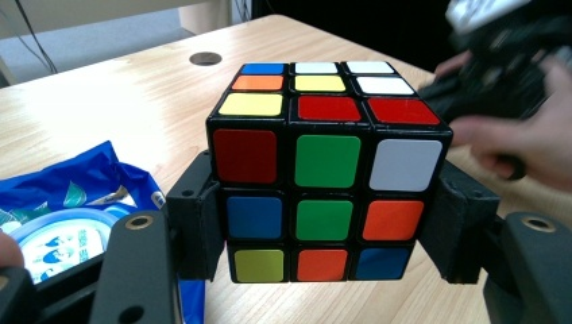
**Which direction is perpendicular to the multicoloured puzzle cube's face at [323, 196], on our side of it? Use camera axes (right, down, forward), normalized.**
[-0.02, 0.44, -0.90]

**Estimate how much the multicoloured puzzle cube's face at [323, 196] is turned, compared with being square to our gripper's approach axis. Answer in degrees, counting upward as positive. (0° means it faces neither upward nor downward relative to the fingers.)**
-9

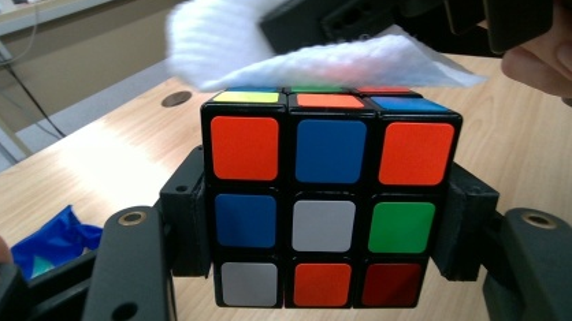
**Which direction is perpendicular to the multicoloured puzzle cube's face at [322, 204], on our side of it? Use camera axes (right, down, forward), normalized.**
[-0.02, 0.31, -0.95]

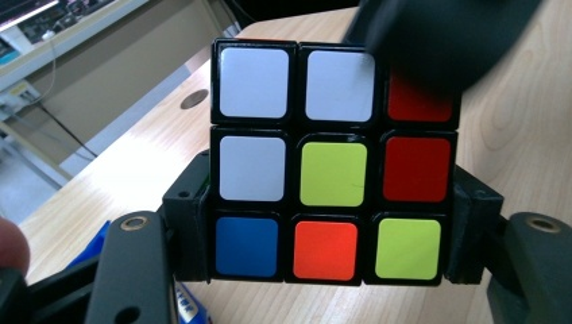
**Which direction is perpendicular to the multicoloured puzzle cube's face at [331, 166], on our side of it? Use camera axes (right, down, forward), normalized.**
[-0.05, 0.10, -0.99]

